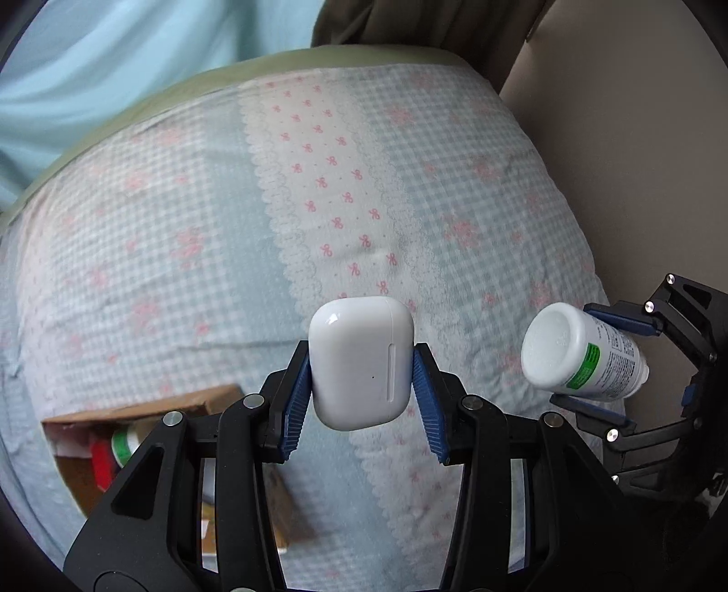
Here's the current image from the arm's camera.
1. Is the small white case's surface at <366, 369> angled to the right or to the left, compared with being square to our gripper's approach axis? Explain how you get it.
Normal (right, down, forward): x=0.17, y=0.07, z=-0.98
Fingers: x=-0.01, y=-0.32, z=0.95
Result: To the right.
